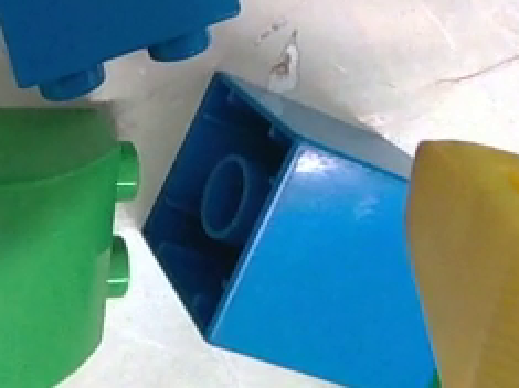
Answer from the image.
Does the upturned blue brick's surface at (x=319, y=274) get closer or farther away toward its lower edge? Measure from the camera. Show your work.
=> Normal (right, down, forward): (0.39, 0.41, -0.82)
Result: farther away
